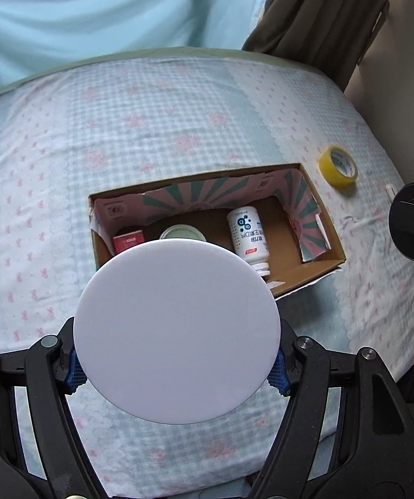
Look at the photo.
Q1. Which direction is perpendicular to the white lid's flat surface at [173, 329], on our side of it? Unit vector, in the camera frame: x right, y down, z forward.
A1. [0.16, -0.12, -0.98]

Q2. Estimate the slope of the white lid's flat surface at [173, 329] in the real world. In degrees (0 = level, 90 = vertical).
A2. 9 deg

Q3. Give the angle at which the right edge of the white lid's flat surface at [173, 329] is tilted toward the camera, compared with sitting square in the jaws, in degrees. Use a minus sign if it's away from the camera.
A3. -2

